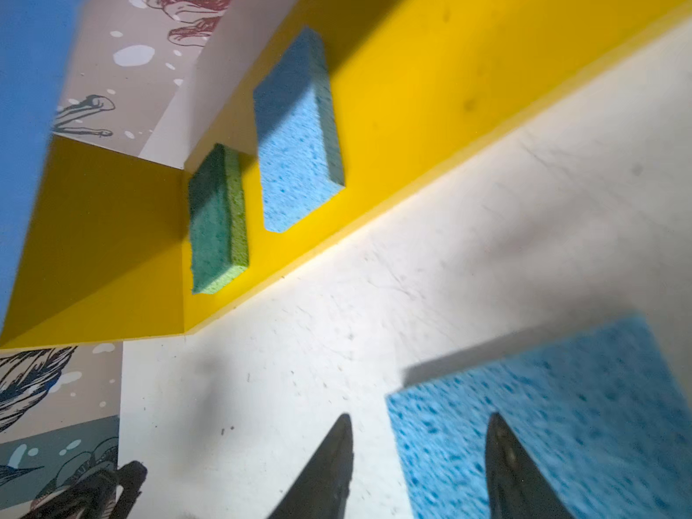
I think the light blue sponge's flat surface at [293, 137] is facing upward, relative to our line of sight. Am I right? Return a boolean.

true

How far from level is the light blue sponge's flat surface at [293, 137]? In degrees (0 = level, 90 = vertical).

0°

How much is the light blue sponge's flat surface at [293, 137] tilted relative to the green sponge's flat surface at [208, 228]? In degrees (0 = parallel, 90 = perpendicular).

1°

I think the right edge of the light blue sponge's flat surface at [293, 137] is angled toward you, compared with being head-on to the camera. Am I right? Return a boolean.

true

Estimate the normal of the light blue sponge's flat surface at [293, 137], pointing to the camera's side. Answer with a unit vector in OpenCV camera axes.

x=-0.75, y=-0.08, z=-0.65

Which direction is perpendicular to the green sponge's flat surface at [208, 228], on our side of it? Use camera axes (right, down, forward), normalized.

x=-0.74, y=-0.09, z=-0.67

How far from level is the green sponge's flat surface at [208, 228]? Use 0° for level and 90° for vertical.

1°

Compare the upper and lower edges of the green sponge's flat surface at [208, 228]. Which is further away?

upper

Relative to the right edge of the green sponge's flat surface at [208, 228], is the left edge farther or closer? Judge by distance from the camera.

farther

